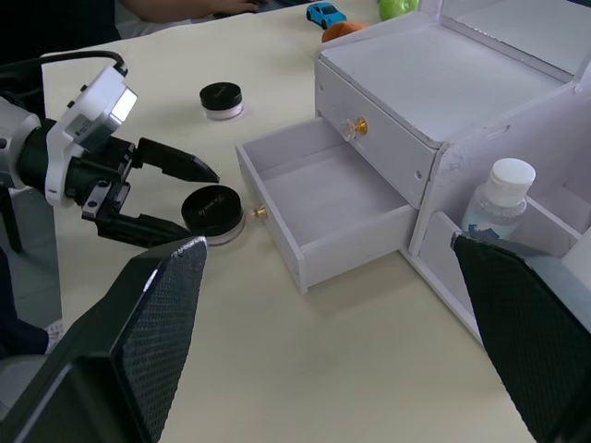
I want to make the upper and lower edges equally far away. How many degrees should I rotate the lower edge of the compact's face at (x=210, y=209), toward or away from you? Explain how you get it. Normal (right, down, forward): x=-0.01, y=-0.60, z=-0.80
Result: Turn it 39 degrees away from me
